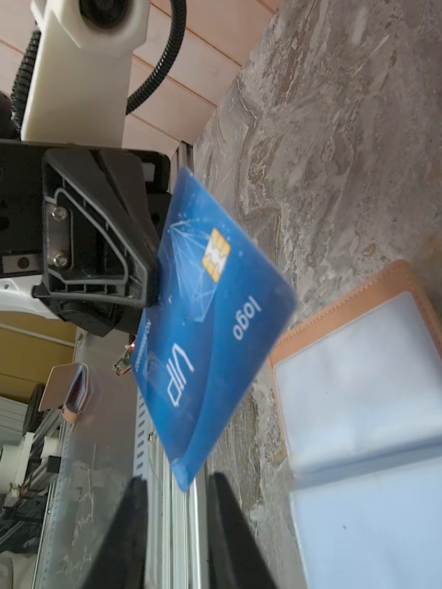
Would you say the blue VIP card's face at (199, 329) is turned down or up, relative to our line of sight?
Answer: Down.
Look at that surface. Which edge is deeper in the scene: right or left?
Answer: The left edge.
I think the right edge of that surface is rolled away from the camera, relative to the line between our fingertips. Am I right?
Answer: No.
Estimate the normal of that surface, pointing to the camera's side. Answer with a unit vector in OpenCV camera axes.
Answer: (-0.79, 0.09, -0.60)
